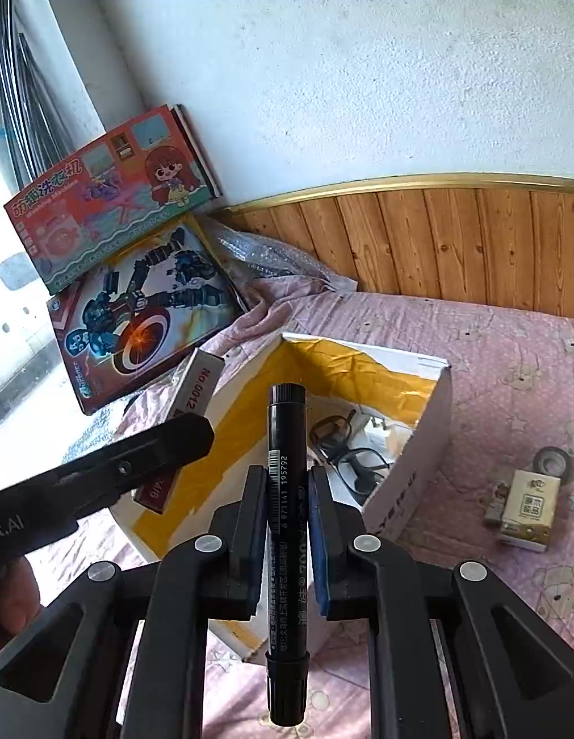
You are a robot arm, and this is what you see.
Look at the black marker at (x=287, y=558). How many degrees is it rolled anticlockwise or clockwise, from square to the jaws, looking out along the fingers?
1° anticlockwise.
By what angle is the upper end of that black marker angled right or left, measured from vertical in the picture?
0°.
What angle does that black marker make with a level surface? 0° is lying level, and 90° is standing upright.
30°.
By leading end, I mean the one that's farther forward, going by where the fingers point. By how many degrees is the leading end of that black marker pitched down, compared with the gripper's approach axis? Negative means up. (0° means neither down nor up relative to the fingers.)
-58
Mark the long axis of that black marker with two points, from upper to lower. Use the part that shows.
(x=286, y=383) and (x=288, y=727)
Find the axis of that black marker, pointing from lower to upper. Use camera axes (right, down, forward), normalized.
x=-0.01, y=-0.94, z=0.35
